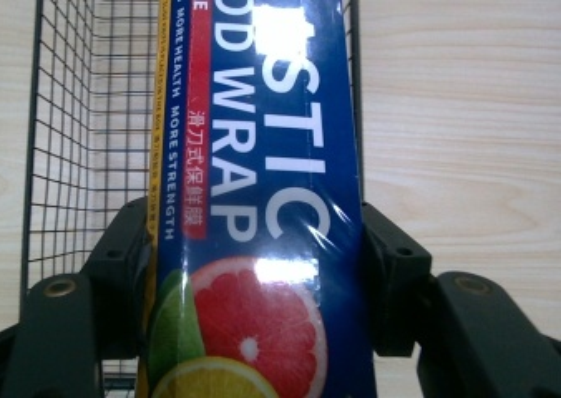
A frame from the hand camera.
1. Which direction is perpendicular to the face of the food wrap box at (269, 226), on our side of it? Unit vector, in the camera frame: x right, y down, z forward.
x=0.25, y=-0.27, z=-0.93
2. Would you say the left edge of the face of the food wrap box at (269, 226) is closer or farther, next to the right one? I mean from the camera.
Closer
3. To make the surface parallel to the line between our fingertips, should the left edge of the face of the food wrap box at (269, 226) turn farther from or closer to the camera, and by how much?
Turn it farther from the camera by 4 degrees
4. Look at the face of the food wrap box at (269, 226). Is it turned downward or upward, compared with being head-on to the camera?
Up
